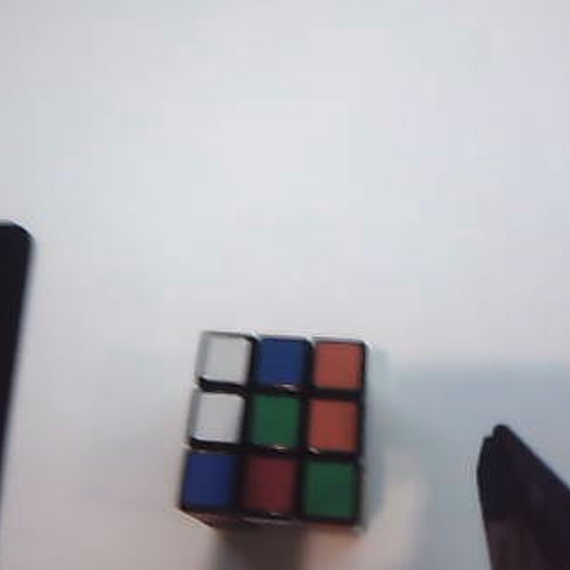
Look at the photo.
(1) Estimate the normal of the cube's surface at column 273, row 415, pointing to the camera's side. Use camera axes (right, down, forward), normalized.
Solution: x=-0.11, y=-0.37, z=-0.92
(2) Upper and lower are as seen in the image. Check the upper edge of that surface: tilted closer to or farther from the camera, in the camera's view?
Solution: farther from the camera
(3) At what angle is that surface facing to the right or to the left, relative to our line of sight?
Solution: to the left by 7 deg
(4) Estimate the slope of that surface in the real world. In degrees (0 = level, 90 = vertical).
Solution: 0 deg
